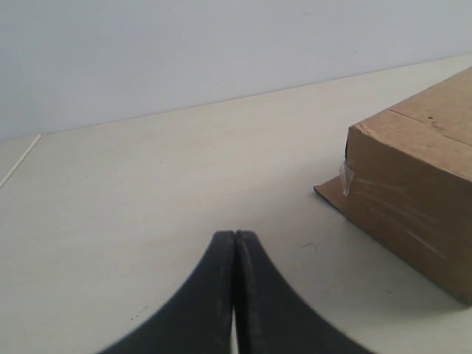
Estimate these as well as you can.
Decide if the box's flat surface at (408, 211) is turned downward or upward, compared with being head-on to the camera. Down
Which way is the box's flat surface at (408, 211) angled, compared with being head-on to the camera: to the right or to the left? Left
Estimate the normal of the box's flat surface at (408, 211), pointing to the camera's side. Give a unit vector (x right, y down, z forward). x=-0.85, y=0.37, z=-0.37
